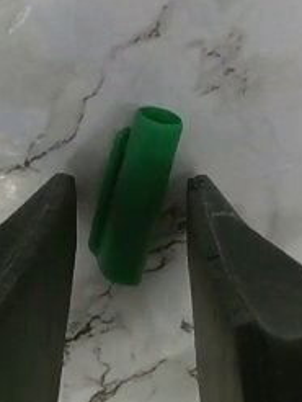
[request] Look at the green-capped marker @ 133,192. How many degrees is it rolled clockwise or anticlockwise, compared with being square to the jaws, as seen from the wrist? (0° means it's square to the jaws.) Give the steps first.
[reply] Ends: upper 156,107; lower 109,281
Axis, lower to upper (right, down, forward): (0.24, -0.85, -0.47)
Fingers: (0.01, -0.85, 0.52)
Result: Clockwise by 17°.
